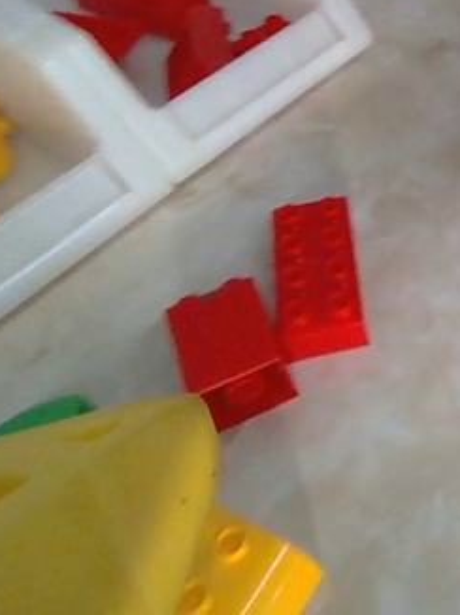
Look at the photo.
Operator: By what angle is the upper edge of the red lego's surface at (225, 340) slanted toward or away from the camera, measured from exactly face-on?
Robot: Away from the camera by 31°
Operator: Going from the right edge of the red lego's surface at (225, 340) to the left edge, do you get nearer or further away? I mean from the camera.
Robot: Further away
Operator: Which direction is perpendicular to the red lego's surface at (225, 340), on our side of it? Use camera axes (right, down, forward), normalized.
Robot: (-0.27, -0.53, -0.80)
